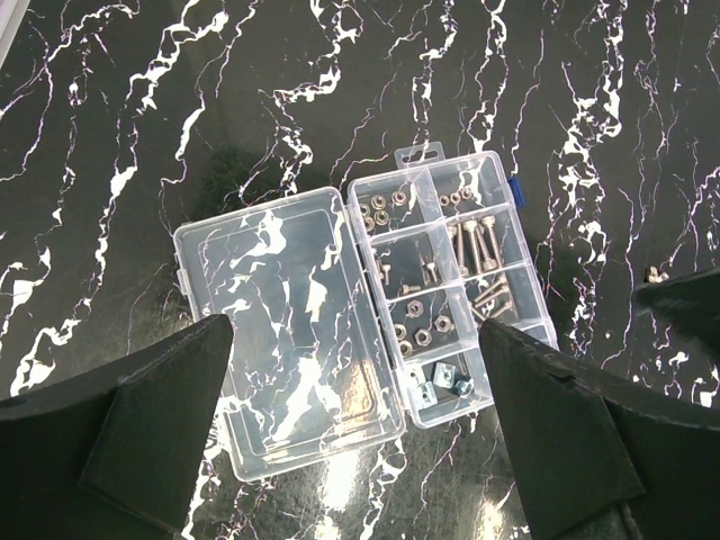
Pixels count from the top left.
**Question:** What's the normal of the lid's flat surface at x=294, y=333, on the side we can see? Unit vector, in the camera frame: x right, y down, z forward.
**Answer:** [0.18, -0.13, -0.98]

